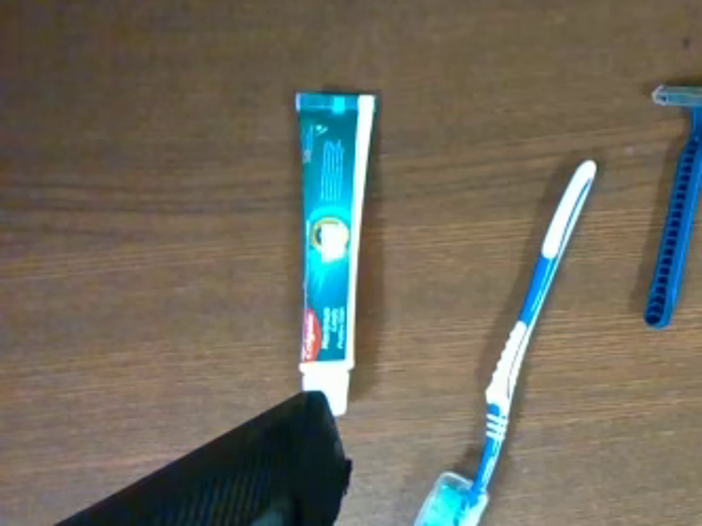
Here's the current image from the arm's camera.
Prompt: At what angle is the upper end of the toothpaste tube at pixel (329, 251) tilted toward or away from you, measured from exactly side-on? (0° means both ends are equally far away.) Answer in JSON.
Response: {"direction": "away", "degrees": 10}

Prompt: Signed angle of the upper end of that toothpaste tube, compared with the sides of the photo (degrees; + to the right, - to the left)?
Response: 2

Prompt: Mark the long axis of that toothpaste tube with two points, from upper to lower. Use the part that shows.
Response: (335, 92) and (324, 416)

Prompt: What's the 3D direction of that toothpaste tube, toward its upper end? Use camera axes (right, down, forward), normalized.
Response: x=0.00, y=-0.99, z=0.15

